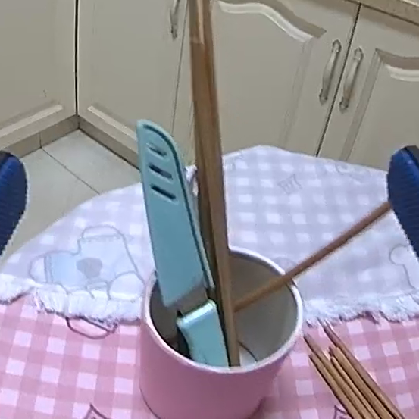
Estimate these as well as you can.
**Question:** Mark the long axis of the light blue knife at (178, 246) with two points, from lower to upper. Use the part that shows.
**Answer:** (209, 370) and (150, 118)

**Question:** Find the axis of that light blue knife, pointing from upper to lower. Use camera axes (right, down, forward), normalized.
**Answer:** x=0.18, y=0.93, z=0.32

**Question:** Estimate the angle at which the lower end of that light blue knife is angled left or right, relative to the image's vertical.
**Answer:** 13 degrees right

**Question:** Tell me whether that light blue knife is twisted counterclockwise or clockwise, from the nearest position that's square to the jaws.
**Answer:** Counterclockwise

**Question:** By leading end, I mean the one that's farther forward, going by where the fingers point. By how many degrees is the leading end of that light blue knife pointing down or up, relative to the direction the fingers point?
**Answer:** 71 degrees up

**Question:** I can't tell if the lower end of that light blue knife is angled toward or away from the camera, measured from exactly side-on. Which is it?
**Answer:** Away

